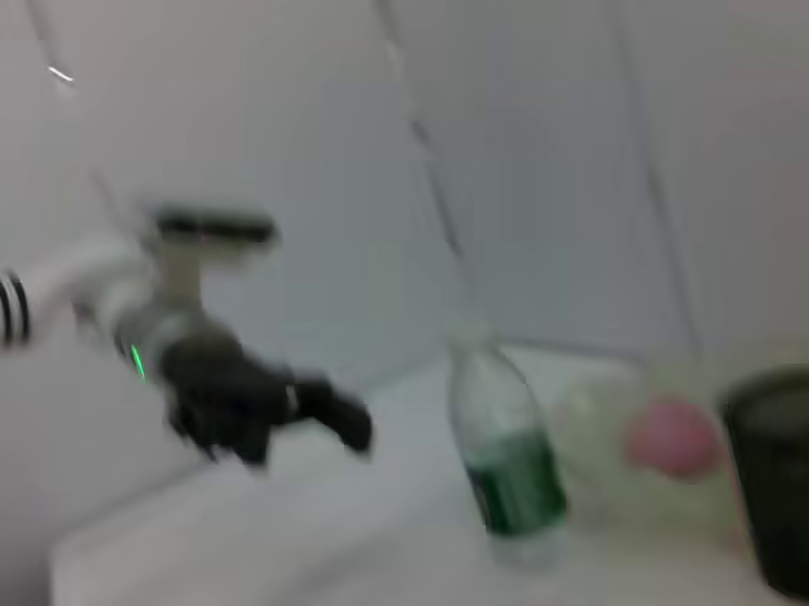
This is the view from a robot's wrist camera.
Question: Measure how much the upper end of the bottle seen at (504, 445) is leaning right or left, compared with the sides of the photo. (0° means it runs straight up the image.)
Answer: Left by 17°

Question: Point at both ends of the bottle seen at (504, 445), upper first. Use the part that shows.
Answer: (470, 334) and (541, 565)

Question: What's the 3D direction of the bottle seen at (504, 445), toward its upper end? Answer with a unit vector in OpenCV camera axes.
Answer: [-0.29, -0.96, -0.02]

